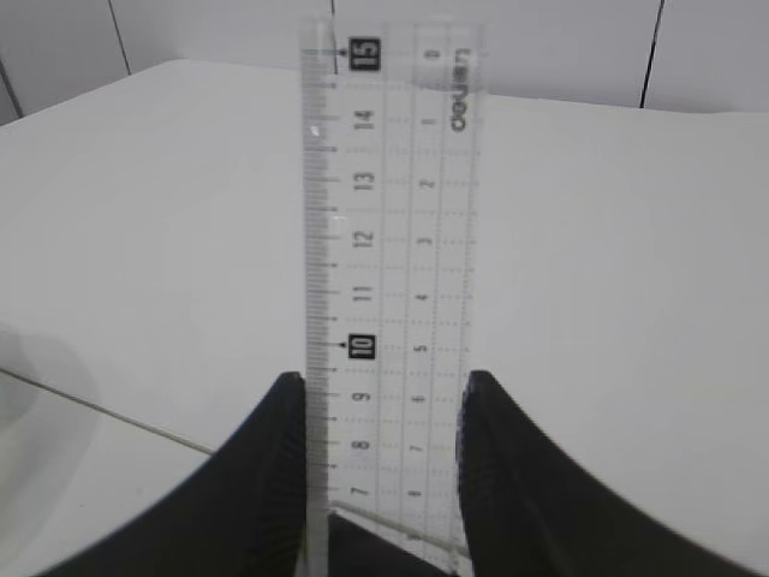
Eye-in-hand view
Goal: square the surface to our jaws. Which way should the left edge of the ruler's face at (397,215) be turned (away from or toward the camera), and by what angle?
Turn it toward the camera by 1°.
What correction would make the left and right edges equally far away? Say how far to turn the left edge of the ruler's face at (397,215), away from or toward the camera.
Turn it away from the camera by 2°.
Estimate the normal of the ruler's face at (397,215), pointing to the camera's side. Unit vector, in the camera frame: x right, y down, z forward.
x=0.01, y=0.23, z=-0.97
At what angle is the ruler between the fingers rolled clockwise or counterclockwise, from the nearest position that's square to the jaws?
0°.
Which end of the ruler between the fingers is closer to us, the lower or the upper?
Upper.
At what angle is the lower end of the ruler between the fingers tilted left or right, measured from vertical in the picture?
0°.
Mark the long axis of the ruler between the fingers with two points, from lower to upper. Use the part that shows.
(385,576) and (389,20)
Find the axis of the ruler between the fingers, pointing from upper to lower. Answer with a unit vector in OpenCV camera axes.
x=-0.01, y=0.97, z=0.26
